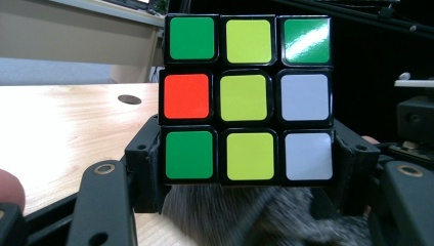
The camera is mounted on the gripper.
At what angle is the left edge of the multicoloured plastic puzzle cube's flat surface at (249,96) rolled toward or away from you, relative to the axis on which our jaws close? 5° away from me.
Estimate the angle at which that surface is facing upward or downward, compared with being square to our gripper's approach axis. 19° upward.
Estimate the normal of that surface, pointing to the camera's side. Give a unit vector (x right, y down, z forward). (-0.08, -0.02, -1.00)
